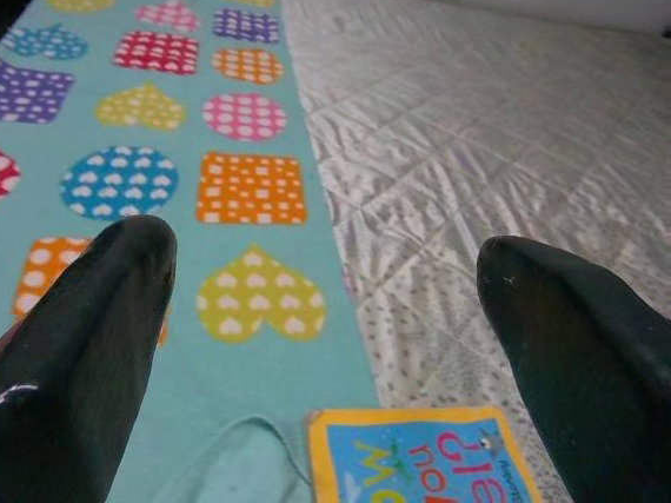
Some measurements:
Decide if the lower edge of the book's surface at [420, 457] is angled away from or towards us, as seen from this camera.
Towards us.

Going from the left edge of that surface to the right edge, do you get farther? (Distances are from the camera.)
Yes.

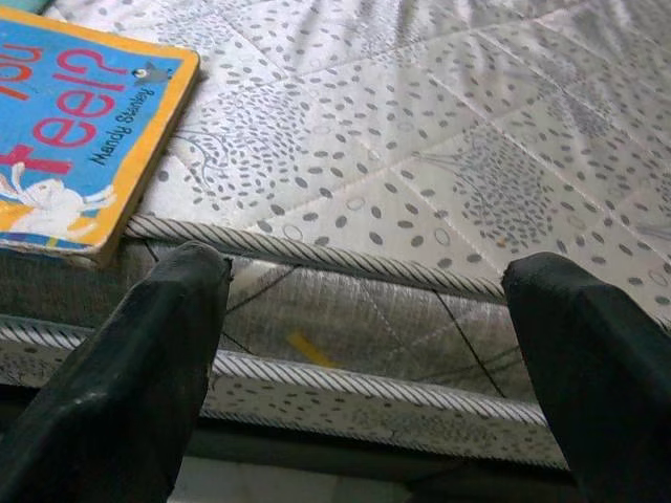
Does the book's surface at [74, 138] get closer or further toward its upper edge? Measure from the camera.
Further.

